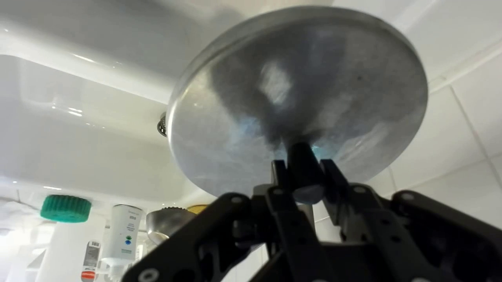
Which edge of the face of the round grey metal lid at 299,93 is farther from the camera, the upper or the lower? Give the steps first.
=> Normal (right, down, forward): x=0.06, y=0.72, z=-0.70
Result: lower
